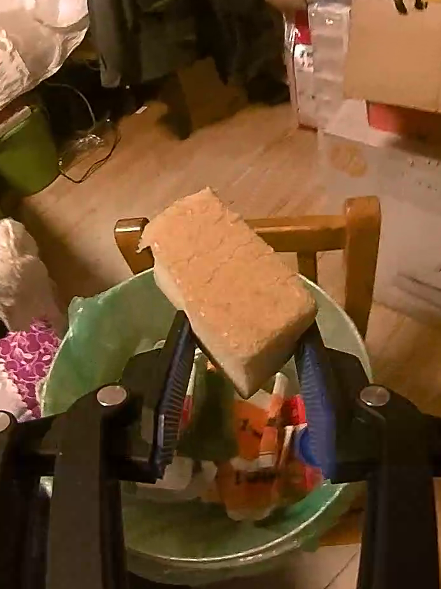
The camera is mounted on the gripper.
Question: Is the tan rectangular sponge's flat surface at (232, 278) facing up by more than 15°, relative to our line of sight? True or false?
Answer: True

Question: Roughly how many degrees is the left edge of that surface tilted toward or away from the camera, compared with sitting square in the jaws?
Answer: 3° away

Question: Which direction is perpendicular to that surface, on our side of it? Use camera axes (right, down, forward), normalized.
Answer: [-0.10, -0.42, -0.90]

